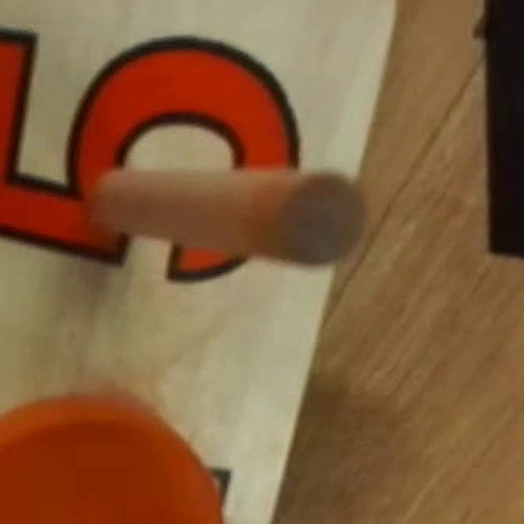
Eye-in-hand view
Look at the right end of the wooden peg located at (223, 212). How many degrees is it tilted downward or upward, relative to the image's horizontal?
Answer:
7° down.
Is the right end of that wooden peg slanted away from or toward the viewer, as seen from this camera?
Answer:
Toward.
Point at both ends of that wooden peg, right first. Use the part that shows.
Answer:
(364, 228) and (91, 196)
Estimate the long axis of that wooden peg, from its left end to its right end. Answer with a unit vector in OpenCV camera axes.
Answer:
[0.41, 0.11, -0.90]
